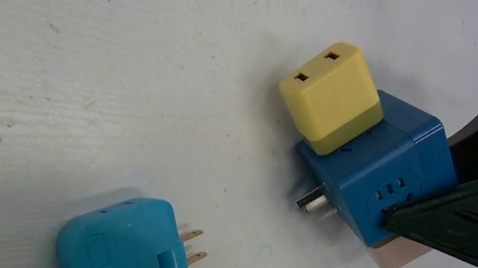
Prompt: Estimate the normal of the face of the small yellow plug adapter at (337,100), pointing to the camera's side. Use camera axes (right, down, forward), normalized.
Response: [0.26, 0.25, -0.93]

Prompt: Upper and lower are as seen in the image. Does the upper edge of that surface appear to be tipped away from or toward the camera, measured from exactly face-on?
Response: toward the camera

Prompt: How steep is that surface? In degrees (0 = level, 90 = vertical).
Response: 35 deg

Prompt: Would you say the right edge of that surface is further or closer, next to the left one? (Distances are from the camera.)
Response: further

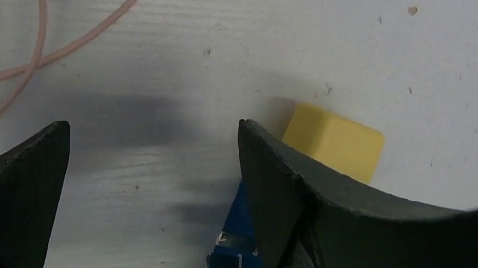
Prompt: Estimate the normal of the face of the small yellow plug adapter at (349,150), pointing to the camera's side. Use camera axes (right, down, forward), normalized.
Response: [0.48, 0.26, -0.84]

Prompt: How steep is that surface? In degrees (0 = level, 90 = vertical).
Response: 3 deg

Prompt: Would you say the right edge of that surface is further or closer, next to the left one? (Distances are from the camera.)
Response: further

